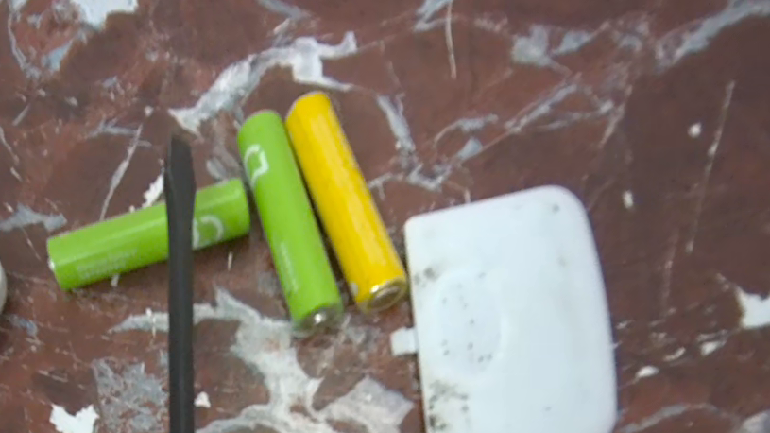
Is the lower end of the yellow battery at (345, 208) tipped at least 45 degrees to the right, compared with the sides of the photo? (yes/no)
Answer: No.
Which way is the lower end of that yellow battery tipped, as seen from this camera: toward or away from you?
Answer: Toward me.
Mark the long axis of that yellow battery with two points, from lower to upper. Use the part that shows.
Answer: (388, 307) and (298, 99)
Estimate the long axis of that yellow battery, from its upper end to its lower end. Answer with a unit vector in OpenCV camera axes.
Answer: x=0.43, y=0.77, z=-0.47
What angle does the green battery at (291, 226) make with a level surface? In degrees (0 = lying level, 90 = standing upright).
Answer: 1 degree.
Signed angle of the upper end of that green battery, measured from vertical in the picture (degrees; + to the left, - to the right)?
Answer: 17
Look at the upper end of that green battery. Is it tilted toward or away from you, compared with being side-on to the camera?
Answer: Away from me.
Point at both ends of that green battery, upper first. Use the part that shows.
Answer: (255, 114) and (322, 328)
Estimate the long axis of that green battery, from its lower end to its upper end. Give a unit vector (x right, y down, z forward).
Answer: x=-0.36, y=-0.79, z=0.50
